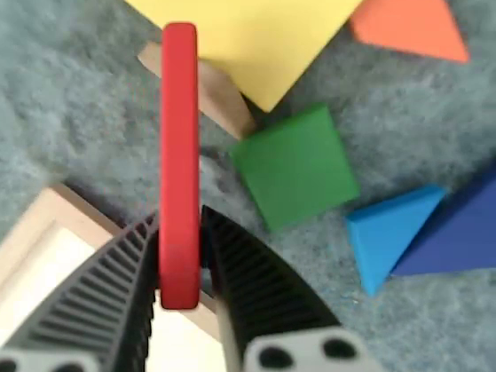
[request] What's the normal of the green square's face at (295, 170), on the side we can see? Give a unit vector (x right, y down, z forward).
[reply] (0.04, 0.34, -0.94)
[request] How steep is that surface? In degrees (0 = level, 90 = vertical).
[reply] 1 degree
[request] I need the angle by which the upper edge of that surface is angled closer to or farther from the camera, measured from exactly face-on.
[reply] 18 degrees closer
